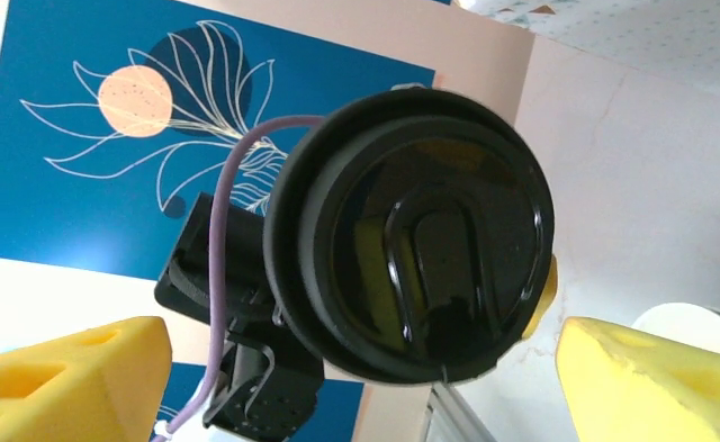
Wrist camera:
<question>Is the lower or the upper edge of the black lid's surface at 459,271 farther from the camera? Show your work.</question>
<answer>Normal (right, down, forward): (0.27, 0.14, -0.95)
Result: The lower edge</answer>
